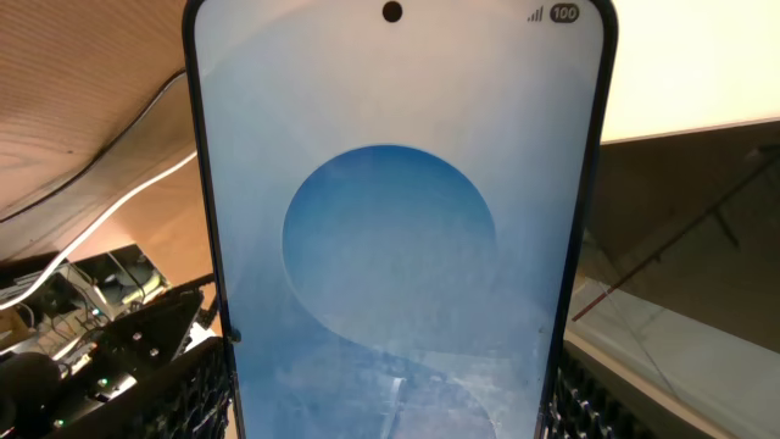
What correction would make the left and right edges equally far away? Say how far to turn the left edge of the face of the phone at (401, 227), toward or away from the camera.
Turn it toward the camera by 1 degree
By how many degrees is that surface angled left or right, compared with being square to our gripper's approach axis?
Left by 2 degrees
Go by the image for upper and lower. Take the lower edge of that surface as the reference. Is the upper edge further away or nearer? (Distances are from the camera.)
Nearer
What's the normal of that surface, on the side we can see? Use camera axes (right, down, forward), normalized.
(-0.04, 0.28, -0.96)
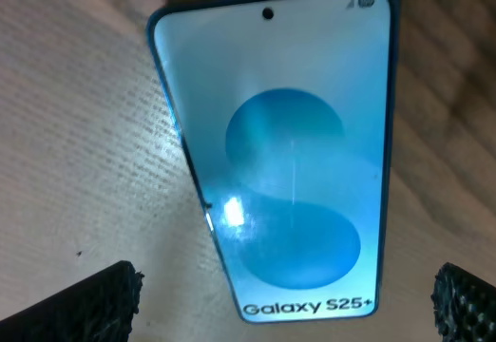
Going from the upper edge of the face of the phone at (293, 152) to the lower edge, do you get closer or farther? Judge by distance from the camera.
Farther
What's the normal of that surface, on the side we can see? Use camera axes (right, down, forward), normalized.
(-0.09, 0.52, -0.85)
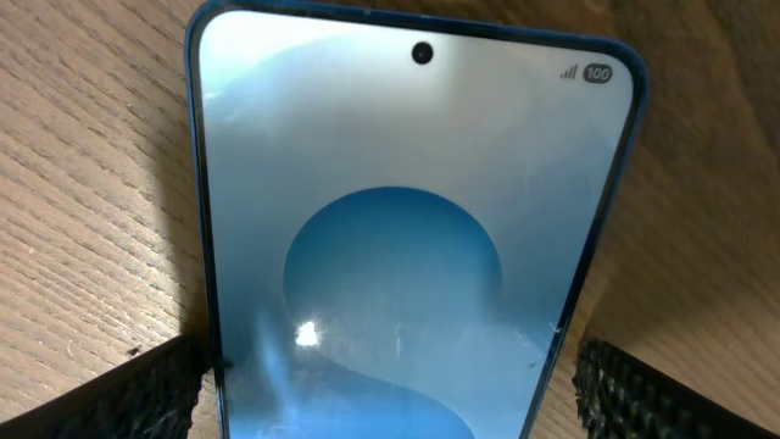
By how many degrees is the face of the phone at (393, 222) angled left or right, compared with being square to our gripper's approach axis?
Right by 1 degree
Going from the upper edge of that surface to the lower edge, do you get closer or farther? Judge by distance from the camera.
Farther
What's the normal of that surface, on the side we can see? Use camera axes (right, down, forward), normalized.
(0.00, 0.38, -0.92)
